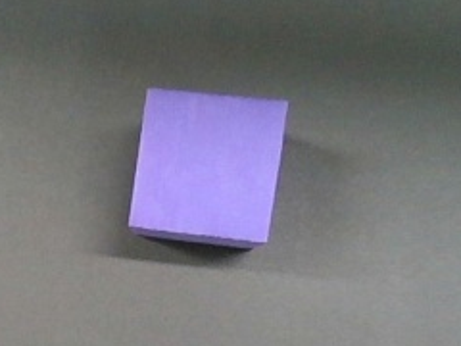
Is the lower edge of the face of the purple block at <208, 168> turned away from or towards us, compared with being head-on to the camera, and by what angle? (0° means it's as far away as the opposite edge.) towards us by 7 degrees
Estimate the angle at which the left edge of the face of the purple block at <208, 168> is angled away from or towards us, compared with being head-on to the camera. towards us by 1 degree
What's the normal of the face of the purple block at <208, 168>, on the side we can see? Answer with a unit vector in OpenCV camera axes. [0.05, -0.11, -0.99]
